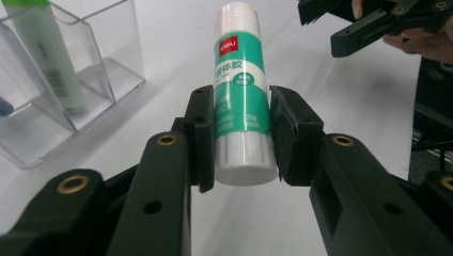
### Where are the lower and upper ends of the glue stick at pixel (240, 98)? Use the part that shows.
(244, 185) and (234, 2)

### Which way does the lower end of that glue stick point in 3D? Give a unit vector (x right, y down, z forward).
x=0.01, y=0.87, z=-0.49

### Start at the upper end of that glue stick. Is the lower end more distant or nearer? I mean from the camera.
Nearer.

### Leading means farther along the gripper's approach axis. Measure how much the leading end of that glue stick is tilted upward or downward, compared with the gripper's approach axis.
Up by 43 deg.

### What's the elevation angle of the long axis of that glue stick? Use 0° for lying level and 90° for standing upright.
6 deg.

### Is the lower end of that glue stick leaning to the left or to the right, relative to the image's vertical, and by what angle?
Right by 3 deg.

